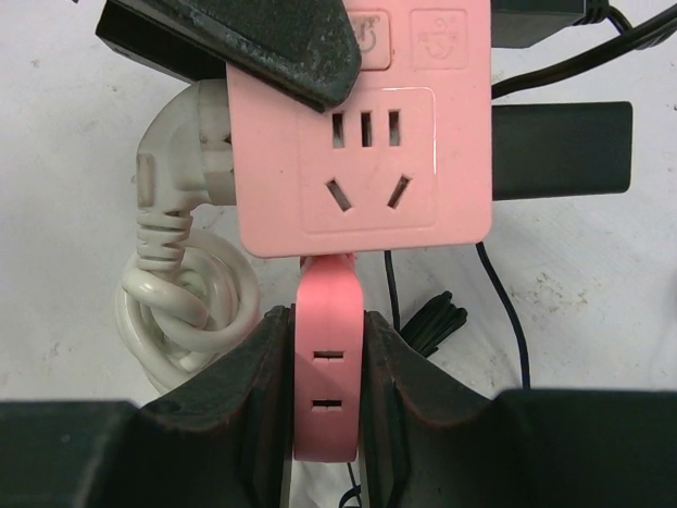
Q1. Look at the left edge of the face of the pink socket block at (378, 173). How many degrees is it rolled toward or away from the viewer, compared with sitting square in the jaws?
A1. 2° toward

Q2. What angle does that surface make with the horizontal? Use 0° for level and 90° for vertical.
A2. 32°

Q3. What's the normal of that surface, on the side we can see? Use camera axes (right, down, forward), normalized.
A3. (0.05, 0.16, -0.99)

